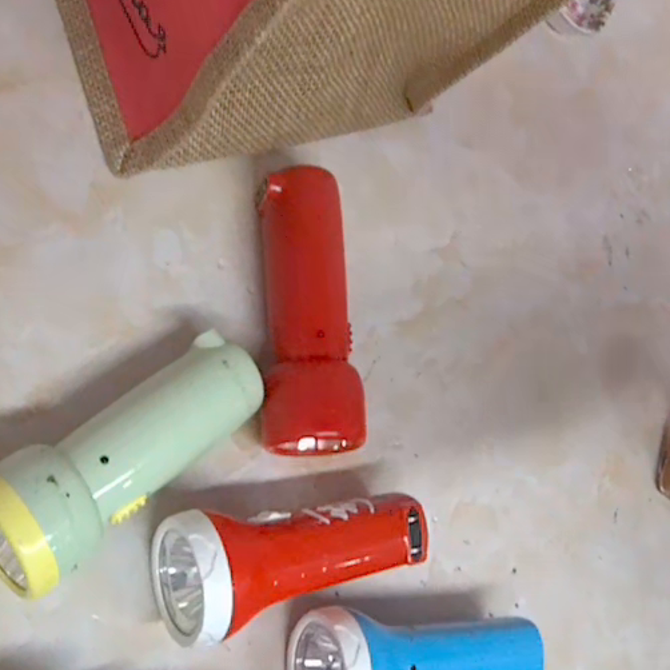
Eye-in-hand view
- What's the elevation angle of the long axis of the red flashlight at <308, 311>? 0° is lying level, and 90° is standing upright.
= 6°
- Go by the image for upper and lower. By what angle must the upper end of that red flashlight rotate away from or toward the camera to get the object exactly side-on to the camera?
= turn it 21° toward the camera
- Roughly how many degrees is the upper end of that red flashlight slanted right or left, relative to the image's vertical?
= 4° left
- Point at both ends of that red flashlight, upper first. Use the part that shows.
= <298, 167> and <318, 453>
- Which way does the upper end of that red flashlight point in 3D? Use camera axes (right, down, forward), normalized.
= x=-0.08, y=-0.94, z=0.33
